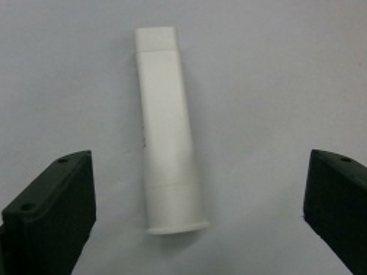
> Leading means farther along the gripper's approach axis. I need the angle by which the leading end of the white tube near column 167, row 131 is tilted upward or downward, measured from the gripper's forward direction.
up by 61°
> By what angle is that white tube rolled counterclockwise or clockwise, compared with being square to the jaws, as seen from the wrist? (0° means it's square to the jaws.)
CCW by 8°
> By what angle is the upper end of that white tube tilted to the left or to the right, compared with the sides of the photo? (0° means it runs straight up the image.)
left by 7°
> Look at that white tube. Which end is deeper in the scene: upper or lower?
upper
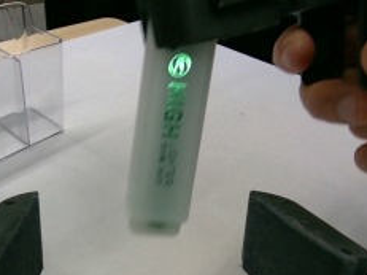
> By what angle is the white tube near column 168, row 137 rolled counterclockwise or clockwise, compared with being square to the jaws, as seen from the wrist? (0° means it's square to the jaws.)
CW by 6°
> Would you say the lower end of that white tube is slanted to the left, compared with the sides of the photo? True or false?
true
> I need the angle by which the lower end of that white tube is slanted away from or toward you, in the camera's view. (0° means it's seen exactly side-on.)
away by 8°
